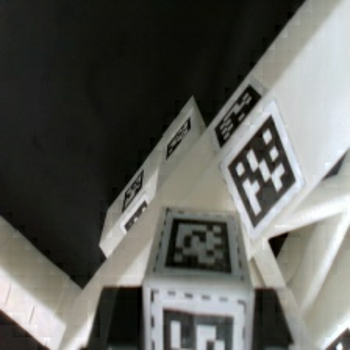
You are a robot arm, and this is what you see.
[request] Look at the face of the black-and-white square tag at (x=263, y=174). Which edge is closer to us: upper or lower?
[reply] The upper edge.
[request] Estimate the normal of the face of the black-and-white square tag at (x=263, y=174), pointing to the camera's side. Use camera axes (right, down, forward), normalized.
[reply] x=-0.01, y=0.33, z=-0.94
